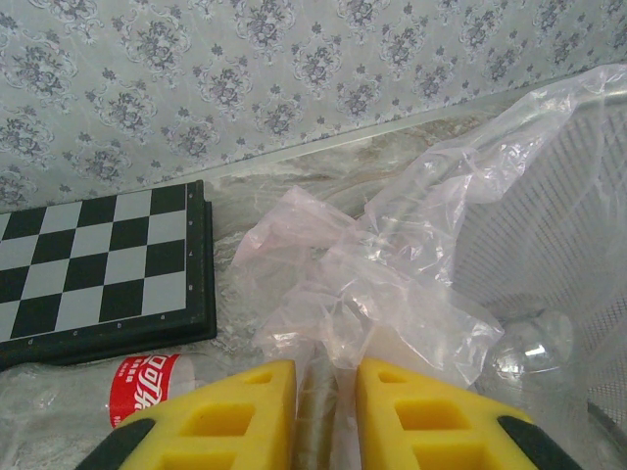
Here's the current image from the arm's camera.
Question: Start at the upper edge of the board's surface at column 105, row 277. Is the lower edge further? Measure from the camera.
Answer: No

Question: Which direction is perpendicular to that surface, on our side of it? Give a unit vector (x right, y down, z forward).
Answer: (-0.05, -0.57, -0.82)

